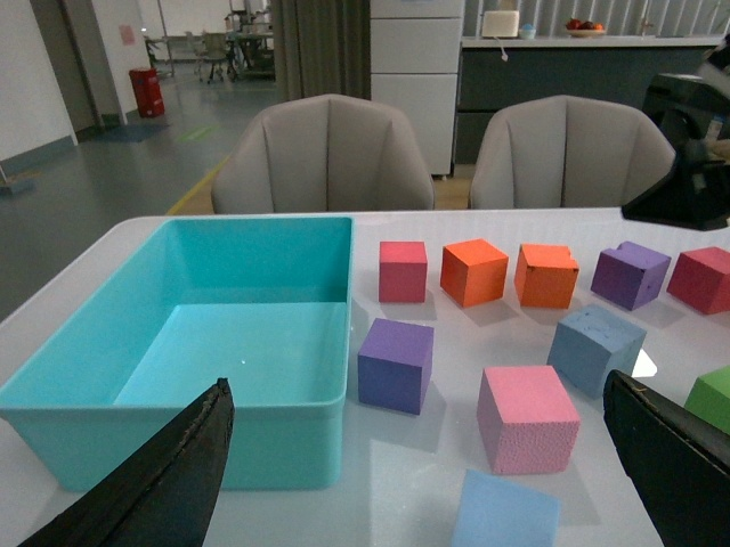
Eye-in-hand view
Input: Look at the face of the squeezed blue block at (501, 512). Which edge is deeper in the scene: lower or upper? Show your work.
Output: Normal (right, down, forward): x=-0.05, y=-0.87, z=-0.49
Result: Upper.
